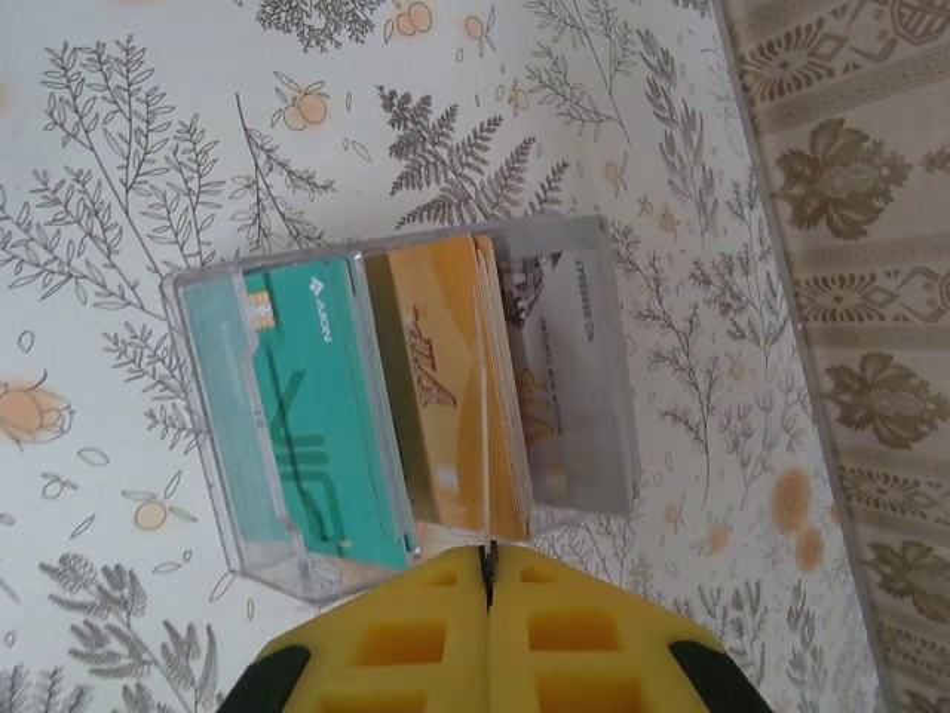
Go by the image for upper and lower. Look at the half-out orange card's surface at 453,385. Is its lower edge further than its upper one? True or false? True.
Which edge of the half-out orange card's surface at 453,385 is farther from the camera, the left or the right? Left.
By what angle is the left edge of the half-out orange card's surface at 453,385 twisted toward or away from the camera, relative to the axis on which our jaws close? 35 deg away.
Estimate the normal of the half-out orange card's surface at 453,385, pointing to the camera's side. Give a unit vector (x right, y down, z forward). [-0.58, 0.22, -0.79]
